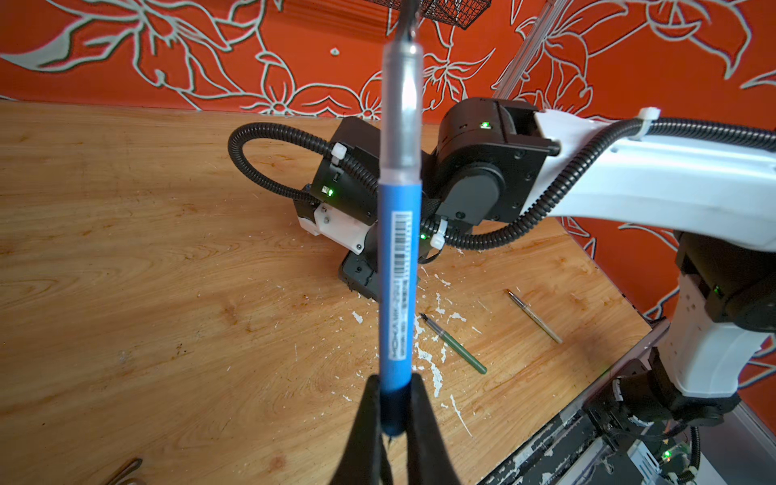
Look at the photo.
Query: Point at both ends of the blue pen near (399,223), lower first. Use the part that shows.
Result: (395,436) and (404,0)
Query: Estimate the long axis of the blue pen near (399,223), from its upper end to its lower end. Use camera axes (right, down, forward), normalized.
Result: [-0.01, 0.96, 0.28]
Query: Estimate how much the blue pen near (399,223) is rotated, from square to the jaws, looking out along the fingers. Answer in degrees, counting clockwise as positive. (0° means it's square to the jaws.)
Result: 1
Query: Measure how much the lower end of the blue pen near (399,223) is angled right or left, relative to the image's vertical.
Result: 1 degree left
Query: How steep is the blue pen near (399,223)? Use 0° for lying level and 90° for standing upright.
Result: 51 degrees
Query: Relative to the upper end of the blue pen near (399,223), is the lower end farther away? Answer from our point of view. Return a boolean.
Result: true
